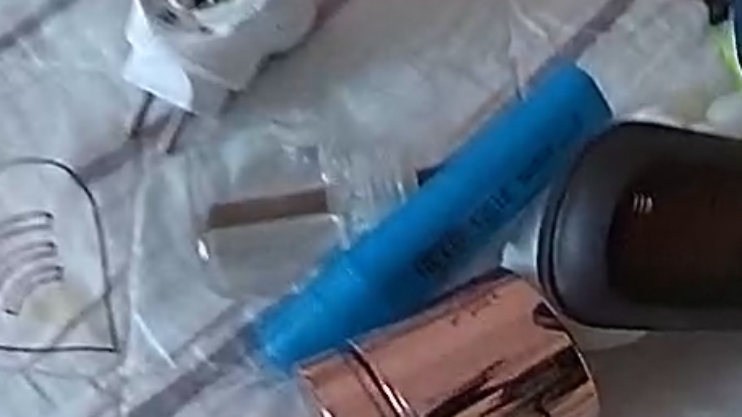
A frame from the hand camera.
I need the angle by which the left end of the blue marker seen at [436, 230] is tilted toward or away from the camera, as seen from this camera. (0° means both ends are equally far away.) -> 5° toward.
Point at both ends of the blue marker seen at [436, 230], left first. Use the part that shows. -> [266, 363] and [596, 83]
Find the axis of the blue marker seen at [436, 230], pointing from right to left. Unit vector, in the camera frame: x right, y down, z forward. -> (-0.75, 0.65, -0.05)
